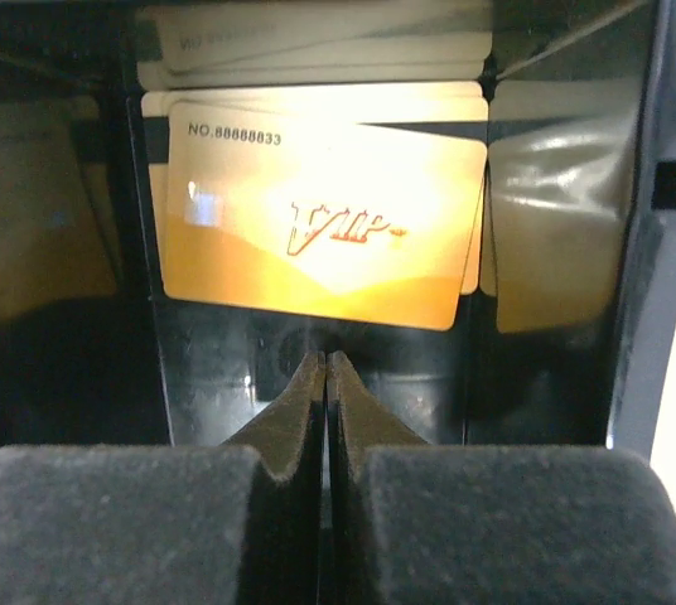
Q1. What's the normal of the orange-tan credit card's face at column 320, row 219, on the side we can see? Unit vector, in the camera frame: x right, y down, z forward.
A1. [0.00, 0.28, -0.96]

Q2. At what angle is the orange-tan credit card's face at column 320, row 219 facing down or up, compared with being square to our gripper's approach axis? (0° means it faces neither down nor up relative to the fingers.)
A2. Up by 34 degrees

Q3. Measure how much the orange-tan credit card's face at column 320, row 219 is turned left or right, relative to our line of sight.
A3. Left by 2 degrees

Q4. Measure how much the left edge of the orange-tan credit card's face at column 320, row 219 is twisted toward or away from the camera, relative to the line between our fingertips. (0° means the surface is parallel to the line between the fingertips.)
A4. 0 degrees

